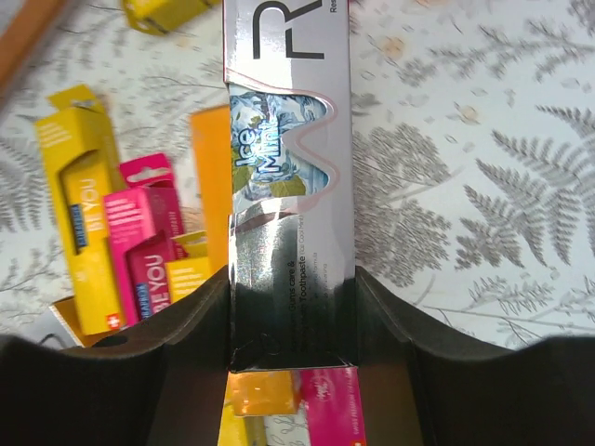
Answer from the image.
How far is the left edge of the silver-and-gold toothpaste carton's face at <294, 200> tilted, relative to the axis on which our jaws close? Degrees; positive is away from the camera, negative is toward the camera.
-3
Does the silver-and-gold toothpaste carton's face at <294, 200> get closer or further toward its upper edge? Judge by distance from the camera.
Further.
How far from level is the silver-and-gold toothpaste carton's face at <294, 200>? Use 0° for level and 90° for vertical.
16°.
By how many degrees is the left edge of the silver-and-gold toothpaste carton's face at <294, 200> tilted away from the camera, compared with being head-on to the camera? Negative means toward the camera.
-2
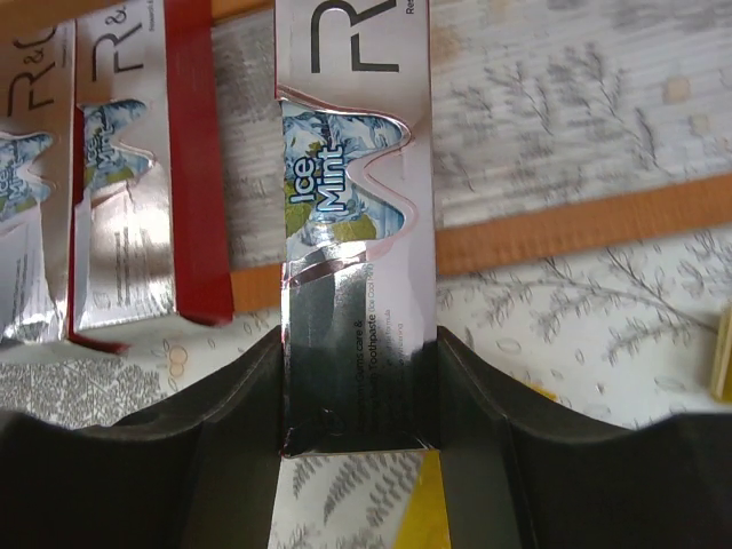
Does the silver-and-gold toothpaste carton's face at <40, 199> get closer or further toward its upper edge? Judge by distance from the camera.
Further.
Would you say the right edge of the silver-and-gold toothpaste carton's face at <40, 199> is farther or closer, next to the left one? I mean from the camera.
Closer.
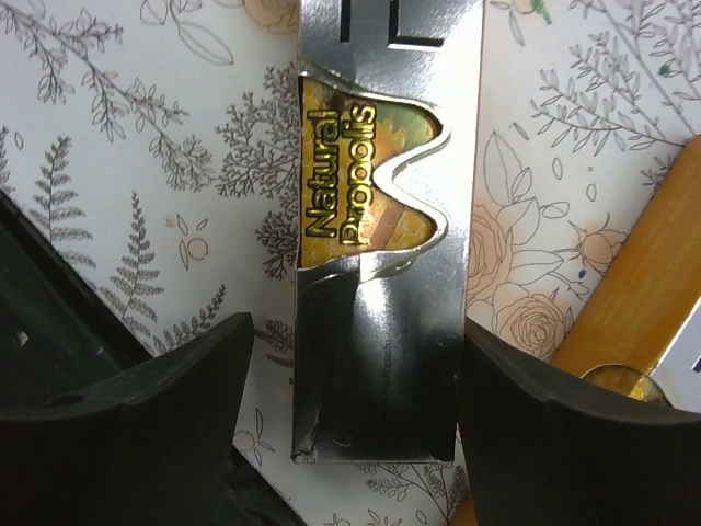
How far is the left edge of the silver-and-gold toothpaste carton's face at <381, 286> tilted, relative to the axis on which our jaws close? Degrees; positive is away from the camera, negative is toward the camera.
-3
